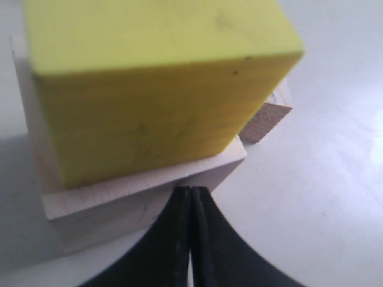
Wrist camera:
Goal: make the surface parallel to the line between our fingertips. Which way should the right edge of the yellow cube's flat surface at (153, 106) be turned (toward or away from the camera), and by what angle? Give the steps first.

Normal (right, down, forward): (0.36, 0.86, -0.36)
Line between the fingertips: (1.00, 0.00, 0.00)
Result: turn it toward the camera by 21°

